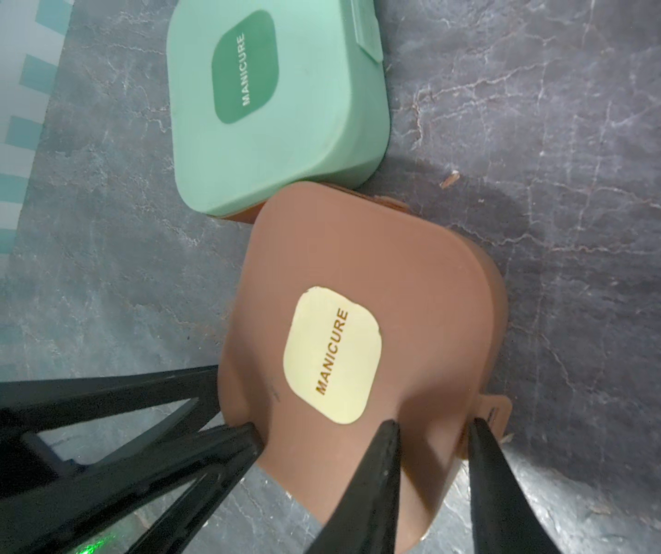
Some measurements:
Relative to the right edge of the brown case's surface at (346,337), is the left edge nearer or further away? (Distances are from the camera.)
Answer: further away
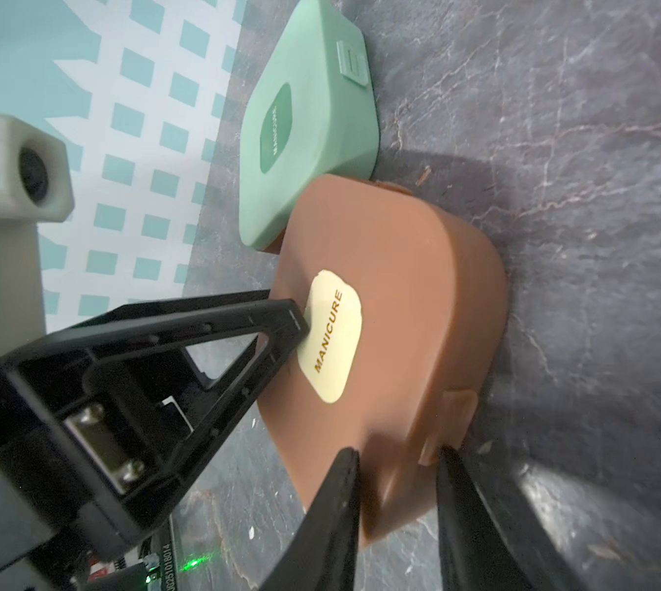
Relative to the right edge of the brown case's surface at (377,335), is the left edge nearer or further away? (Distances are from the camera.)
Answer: further away
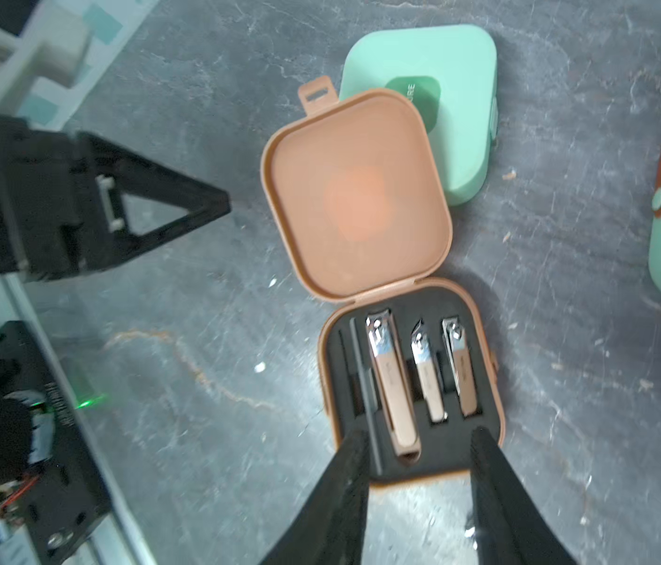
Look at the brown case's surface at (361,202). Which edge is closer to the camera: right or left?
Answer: the right edge
